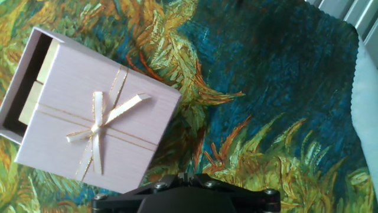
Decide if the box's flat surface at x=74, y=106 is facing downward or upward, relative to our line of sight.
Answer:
down
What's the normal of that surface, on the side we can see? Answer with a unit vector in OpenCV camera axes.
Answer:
x=0.20, y=0.24, z=-0.95
